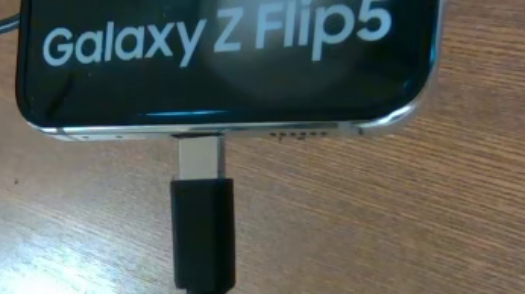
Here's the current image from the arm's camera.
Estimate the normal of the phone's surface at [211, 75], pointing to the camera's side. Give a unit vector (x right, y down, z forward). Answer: x=-0.19, y=-0.19, z=-0.96
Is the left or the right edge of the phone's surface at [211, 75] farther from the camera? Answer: Left.
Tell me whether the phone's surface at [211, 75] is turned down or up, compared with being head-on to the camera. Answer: Up.
